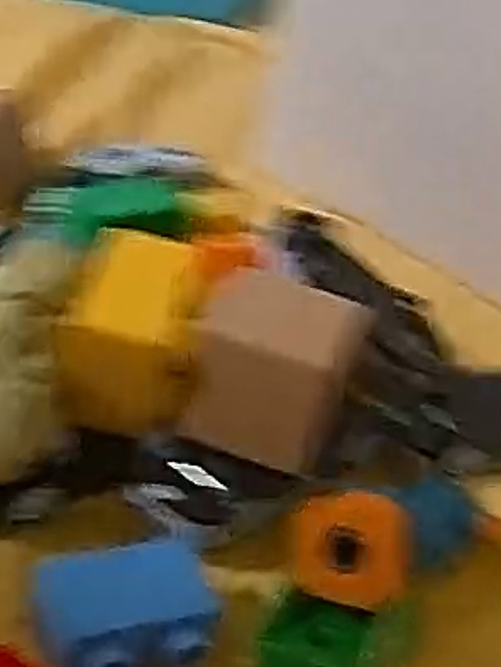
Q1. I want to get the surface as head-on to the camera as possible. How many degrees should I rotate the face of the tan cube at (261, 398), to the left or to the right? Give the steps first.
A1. Normal (right, down, forward): x=-0.30, y=0.42, z=-0.86
Result: Turn it 19° to the right.

